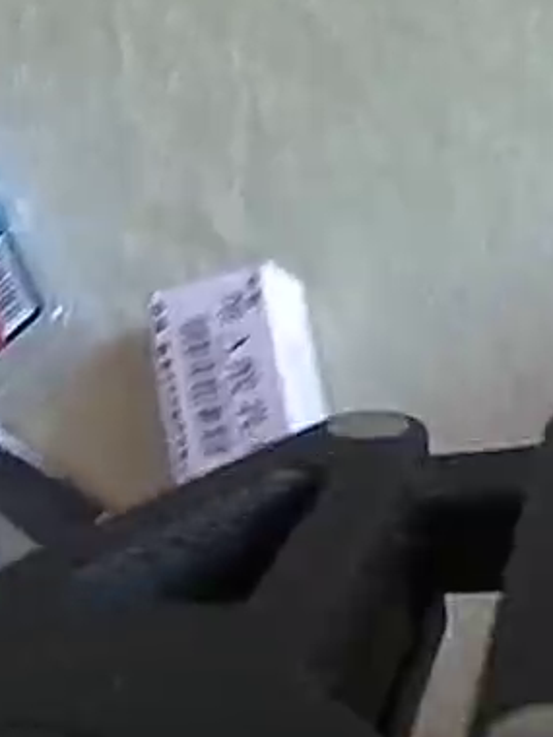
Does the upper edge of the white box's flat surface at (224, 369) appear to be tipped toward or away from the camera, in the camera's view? away
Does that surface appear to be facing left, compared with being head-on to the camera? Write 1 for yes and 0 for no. 1
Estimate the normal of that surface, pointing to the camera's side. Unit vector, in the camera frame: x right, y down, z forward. [-0.45, -0.17, -0.88]
